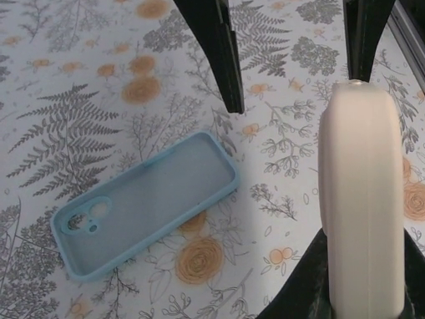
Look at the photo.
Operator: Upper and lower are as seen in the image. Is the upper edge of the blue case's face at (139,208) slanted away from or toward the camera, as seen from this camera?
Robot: away from the camera
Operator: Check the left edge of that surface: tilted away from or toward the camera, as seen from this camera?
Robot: away from the camera
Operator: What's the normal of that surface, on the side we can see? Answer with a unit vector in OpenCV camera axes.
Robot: [-0.24, -0.48, -0.84]
